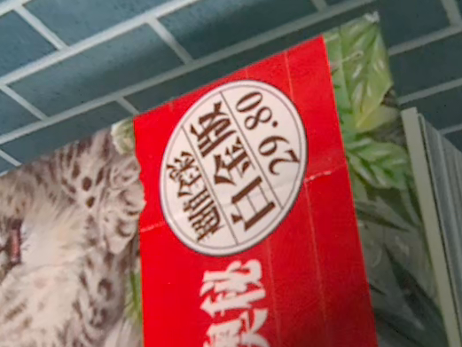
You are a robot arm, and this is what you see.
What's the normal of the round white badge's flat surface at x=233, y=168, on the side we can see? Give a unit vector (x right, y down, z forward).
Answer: x=-0.59, y=-0.36, z=-0.73
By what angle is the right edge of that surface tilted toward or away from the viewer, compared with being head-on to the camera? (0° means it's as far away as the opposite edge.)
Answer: 39° toward the viewer
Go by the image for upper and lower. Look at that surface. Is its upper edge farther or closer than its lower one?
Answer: farther
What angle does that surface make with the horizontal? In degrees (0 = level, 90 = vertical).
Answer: 9°
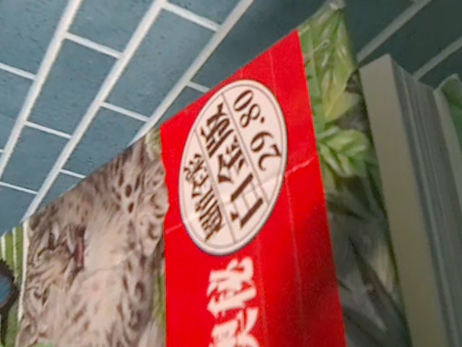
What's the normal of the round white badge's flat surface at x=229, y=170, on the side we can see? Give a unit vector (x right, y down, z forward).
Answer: x=-0.80, y=-0.21, z=-0.57
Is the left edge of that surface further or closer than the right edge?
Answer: further
